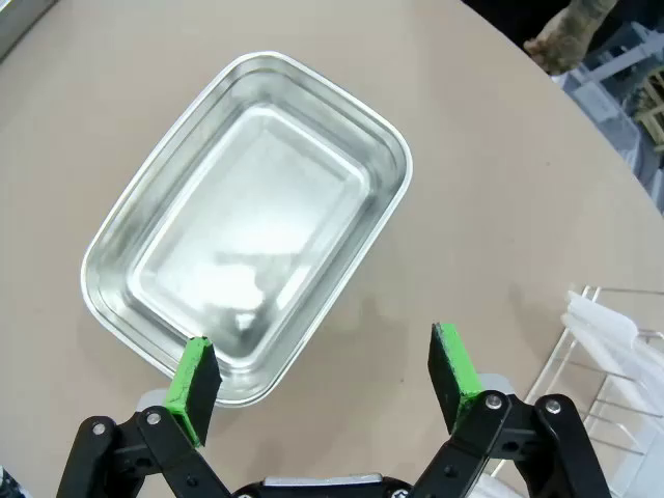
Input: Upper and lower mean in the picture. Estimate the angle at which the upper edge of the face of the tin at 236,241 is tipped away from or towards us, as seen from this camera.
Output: 8 degrees away from us
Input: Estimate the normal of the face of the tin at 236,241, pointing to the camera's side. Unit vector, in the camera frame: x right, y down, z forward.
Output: x=0.17, y=-0.12, z=-0.98
